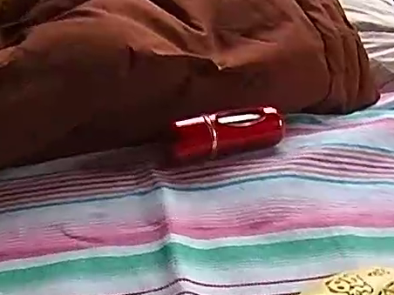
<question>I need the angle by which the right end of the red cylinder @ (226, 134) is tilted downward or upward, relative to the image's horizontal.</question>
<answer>8 deg up.</answer>
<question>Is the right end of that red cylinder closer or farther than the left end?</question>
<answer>Farther.</answer>
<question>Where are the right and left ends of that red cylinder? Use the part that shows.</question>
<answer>(284, 127) and (169, 142)</answer>
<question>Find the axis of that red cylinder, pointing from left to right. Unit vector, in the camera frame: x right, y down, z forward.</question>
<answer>x=0.89, y=-0.14, z=0.44</answer>
